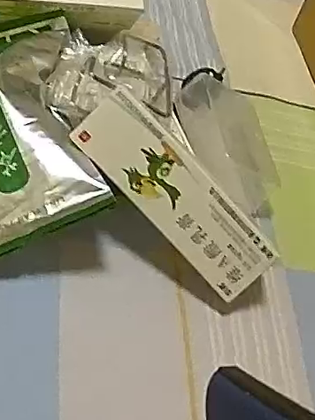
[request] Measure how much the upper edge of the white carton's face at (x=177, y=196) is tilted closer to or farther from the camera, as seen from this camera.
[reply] 11 degrees closer to the camera
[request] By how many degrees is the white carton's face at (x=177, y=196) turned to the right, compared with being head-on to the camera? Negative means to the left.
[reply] 2
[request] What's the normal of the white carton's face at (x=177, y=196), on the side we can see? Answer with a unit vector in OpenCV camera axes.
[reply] x=0.01, y=0.21, z=-0.98
